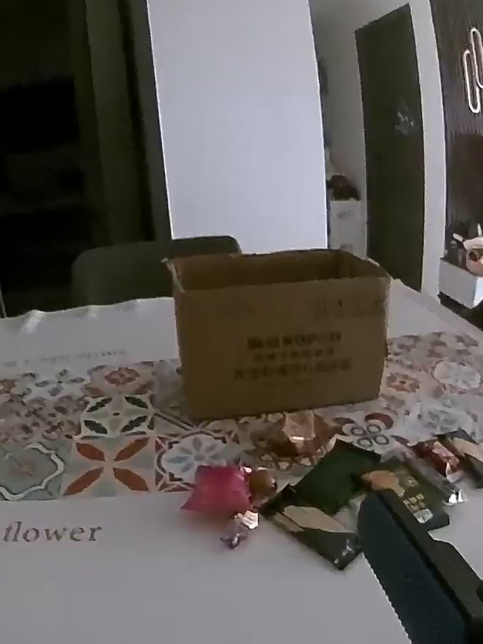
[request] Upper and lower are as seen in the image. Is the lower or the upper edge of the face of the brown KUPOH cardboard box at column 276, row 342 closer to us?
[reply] upper
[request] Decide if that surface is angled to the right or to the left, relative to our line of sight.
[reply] right
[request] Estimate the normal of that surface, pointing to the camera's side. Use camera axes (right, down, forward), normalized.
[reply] [0.17, 0.37, -0.91]
